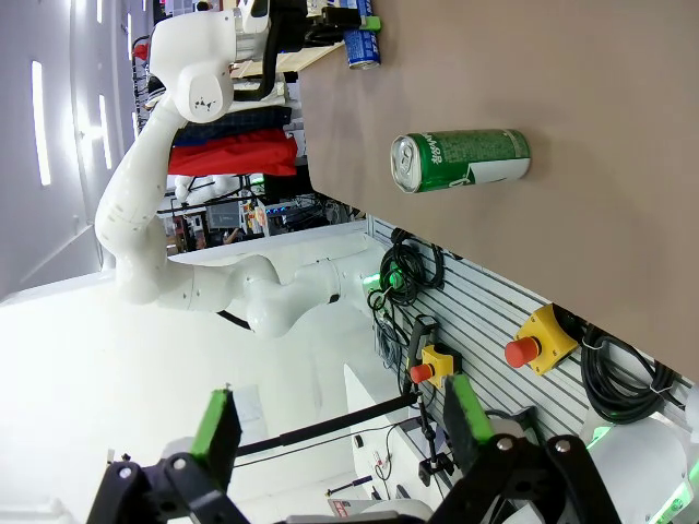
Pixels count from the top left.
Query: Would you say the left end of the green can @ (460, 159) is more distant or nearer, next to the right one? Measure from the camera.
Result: Nearer.
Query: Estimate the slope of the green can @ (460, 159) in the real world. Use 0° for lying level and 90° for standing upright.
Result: 86 degrees.
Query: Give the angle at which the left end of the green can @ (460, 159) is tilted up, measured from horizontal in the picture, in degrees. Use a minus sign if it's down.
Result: -5
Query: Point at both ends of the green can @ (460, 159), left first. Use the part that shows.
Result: (391, 166) and (529, 154)
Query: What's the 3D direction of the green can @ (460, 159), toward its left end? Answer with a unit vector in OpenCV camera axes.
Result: (-0.95, 0.19, -0.24)
